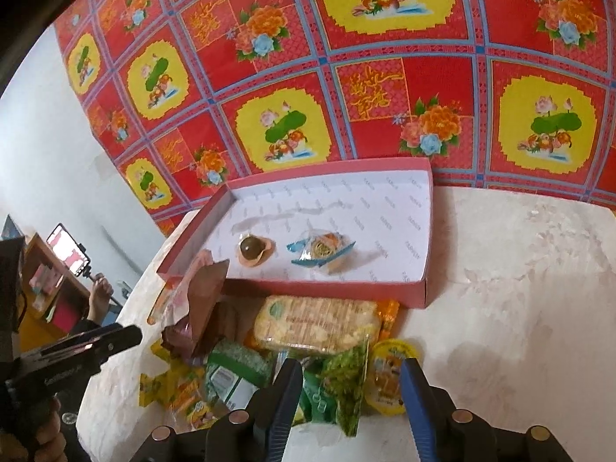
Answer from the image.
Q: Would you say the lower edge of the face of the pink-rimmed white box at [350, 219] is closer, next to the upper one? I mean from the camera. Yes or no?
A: yes
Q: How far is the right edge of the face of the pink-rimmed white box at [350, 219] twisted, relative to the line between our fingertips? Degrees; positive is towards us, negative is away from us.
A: 12
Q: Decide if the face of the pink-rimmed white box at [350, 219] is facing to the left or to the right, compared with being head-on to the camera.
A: to the left
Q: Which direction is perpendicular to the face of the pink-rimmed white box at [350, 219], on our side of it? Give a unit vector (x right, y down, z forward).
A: [-0.32, -0.74, -0.60]
